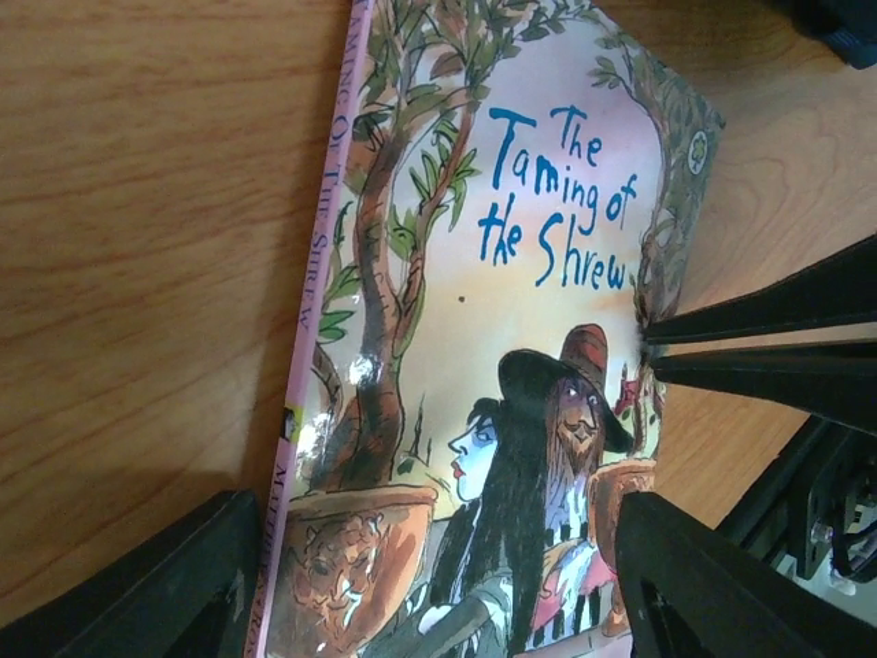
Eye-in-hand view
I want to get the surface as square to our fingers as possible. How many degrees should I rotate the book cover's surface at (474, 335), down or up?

Turn it 17 degrees down.

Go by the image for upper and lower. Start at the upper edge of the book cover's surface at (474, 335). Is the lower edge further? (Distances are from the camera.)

Yes.

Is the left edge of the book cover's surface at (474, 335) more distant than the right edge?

No.

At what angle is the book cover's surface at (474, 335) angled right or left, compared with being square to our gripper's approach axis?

38 degrees right.

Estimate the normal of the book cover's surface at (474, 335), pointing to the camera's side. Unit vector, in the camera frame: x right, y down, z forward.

[0.60, 0.11, -0.79]

